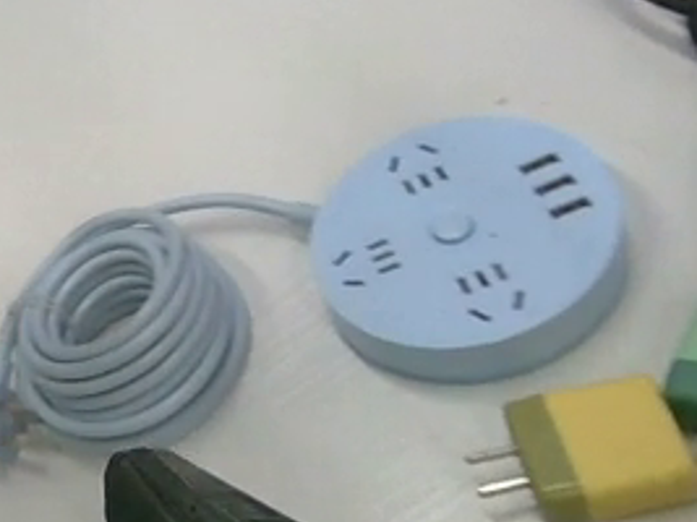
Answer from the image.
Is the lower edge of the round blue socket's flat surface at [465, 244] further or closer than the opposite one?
Closer.
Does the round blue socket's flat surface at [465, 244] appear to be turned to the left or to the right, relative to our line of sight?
To the left.
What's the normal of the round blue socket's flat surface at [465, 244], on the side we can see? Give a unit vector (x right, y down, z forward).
x=-0.23, y=-0.52, z=-0.82
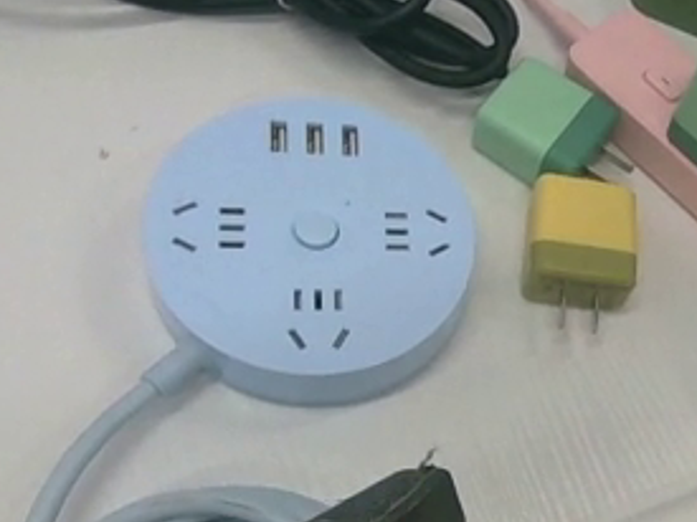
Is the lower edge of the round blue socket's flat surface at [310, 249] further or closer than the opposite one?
Closer.
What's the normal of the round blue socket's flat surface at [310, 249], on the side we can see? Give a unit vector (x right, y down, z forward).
x=0.02, y=-0.45, z=-0.90
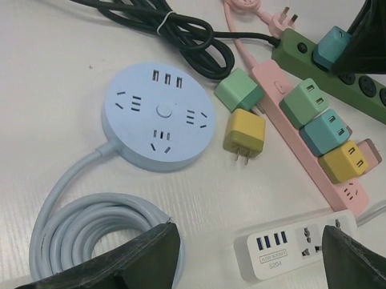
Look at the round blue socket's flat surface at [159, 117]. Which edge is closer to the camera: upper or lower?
The lower edge.
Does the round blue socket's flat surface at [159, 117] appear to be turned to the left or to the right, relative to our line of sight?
To the right.
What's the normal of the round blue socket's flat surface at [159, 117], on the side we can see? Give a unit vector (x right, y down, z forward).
x=0.30, y=-0.37, z=-0.88
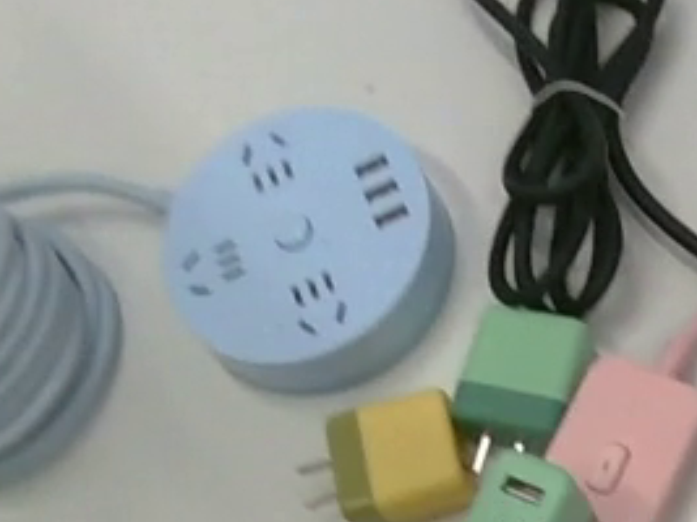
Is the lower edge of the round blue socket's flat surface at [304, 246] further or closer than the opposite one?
Closer.
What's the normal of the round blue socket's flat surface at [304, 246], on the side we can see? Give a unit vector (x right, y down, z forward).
x=-0.36, y=-0.46, z=-0.81
